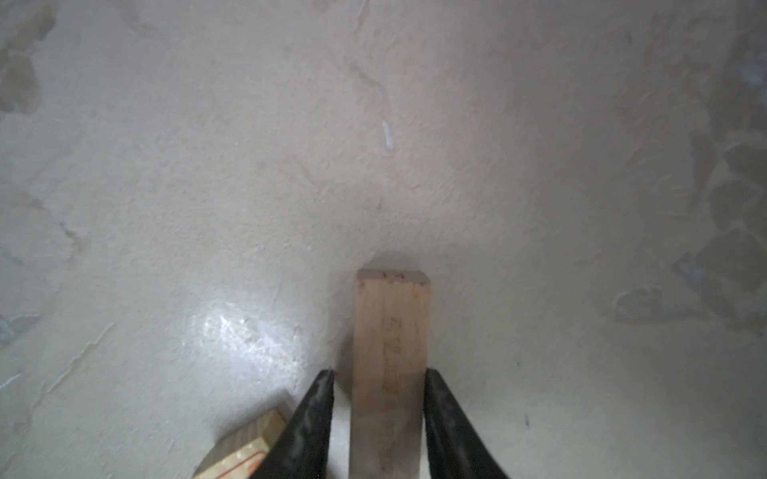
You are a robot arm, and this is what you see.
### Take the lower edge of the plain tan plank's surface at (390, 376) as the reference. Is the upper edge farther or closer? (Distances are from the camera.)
Closer

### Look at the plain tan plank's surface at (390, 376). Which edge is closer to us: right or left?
The left edge

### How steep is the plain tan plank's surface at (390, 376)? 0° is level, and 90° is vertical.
4 degrees

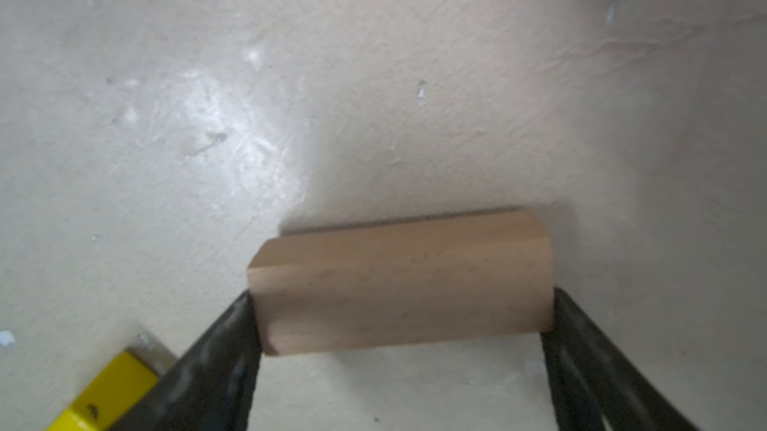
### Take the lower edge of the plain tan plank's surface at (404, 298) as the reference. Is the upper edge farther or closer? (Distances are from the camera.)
Closer

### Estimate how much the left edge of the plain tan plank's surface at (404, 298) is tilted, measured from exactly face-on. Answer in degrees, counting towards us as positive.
-1

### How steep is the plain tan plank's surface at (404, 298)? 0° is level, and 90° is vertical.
3 degrees

